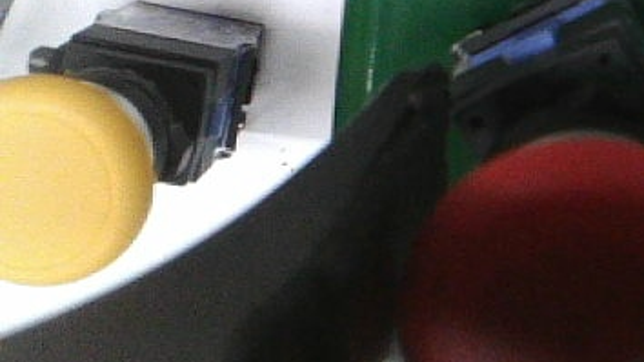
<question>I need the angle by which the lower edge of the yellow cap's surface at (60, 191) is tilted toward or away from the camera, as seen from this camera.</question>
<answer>23° away from the camera</answer>
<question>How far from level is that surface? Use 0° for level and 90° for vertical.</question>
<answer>1°</answer>
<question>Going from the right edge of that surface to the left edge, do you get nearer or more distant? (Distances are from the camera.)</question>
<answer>more distant</answer>
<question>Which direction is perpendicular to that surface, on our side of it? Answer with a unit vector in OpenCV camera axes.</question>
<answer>(-0.18, 0.37, -0.91)</answer>
